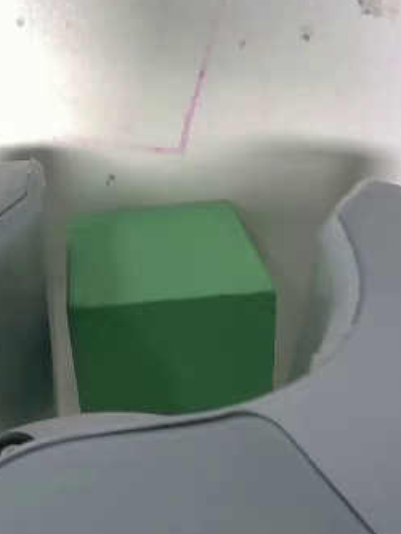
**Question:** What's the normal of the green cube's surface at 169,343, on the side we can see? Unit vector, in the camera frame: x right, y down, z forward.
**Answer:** [0.19, 0.44, -0.88]

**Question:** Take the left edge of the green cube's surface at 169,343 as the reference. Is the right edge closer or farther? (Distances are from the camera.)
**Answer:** Farther.

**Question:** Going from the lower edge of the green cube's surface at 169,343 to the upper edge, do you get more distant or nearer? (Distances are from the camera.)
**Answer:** Nearer.

